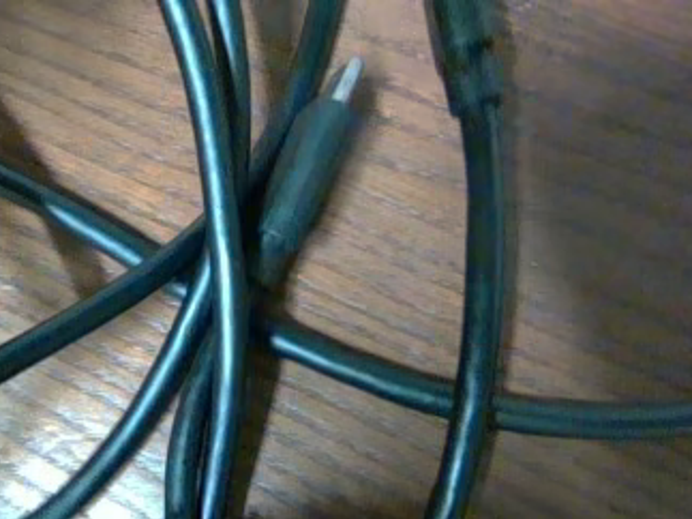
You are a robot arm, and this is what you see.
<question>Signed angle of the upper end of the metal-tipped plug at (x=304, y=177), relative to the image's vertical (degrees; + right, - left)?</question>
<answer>21</answer>
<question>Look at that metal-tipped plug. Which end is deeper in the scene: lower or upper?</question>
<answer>the upper end</answer>
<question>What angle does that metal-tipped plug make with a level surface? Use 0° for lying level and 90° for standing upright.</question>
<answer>2°</answer>
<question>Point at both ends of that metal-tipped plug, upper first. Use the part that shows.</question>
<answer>(x=352, y=56) and (x=262, y=286)</answer>
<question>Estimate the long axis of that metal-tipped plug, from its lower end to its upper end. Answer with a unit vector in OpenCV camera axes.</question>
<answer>[0.32, -0.89, 0.31]</answer>
